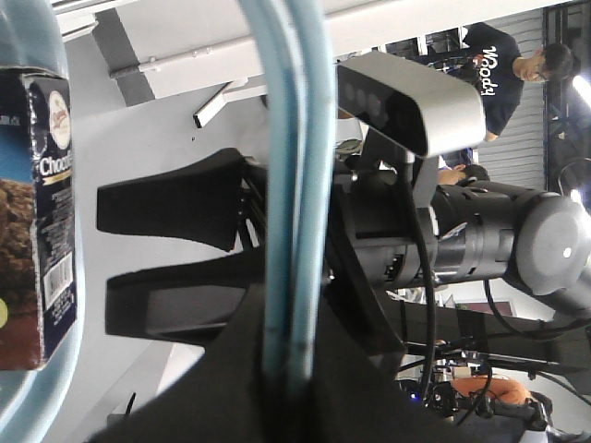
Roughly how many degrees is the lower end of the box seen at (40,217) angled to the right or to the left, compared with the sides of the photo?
2° right
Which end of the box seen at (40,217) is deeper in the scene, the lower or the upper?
Lower
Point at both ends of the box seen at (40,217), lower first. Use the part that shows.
(45,367) and (35,69)
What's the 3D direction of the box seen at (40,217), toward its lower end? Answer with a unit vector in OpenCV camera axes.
[-0.04, 0.98, 0.17]
